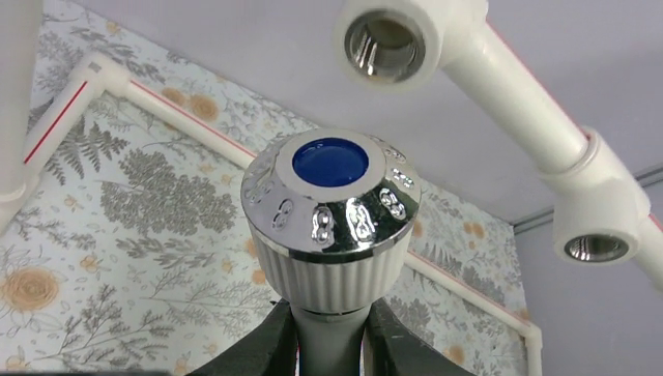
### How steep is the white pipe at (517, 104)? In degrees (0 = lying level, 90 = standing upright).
1°

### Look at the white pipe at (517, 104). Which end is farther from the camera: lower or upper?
The lower end

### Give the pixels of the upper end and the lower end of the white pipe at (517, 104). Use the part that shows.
(462, 44) and (573, 165)

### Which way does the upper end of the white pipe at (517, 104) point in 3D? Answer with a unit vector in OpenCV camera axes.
[-0.77, -0.54, -0.33]

